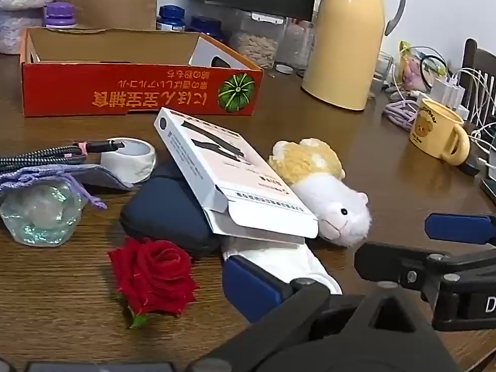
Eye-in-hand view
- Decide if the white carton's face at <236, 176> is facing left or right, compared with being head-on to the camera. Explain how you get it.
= Normal (right, down, forward): [0.49, -0.80, -0.35]
Result: right
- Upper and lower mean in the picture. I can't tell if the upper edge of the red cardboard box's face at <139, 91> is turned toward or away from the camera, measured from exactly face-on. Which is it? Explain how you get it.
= Normal (right, down, forward): [0.45, 0.61, -0.65]
Result: toward
